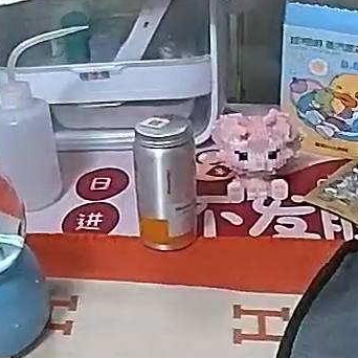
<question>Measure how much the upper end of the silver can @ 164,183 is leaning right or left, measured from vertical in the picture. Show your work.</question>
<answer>Ends: upper 162,117; lower 167,250
Result: left by 2 deg</answer>
